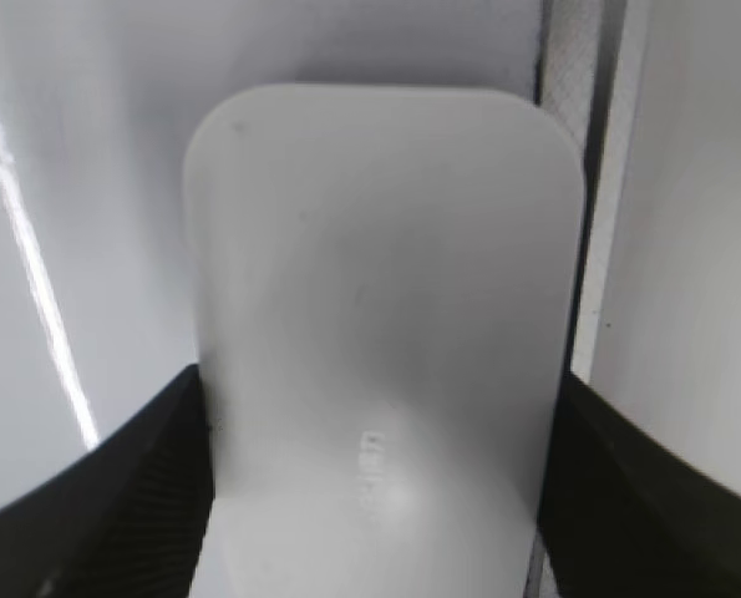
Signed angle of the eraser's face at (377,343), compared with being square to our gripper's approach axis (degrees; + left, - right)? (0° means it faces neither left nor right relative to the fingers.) 4
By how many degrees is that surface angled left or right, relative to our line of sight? left by 3°
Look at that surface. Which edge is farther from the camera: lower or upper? the lower edge
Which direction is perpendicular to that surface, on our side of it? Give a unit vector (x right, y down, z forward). [-0.06, 0.37, -0.93]
